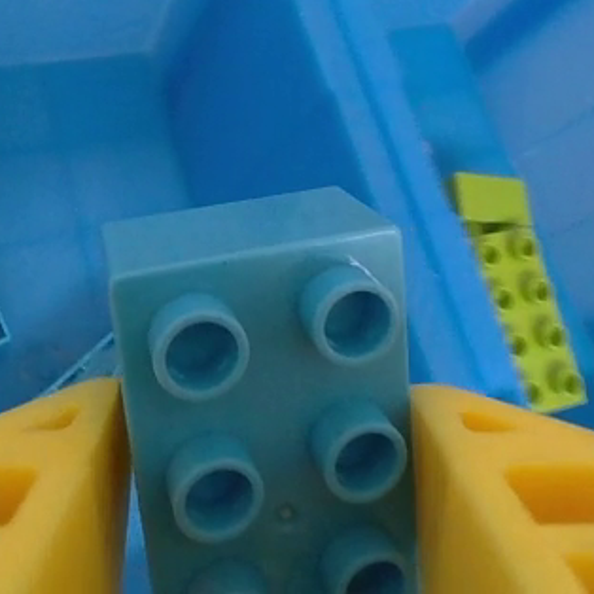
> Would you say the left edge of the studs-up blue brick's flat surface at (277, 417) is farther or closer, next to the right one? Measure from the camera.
Closer.
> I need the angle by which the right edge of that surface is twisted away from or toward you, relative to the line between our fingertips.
9 deg away.
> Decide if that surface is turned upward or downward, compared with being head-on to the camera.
Down.
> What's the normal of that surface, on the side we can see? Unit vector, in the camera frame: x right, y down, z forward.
[0.20, 0.36, -0.91]
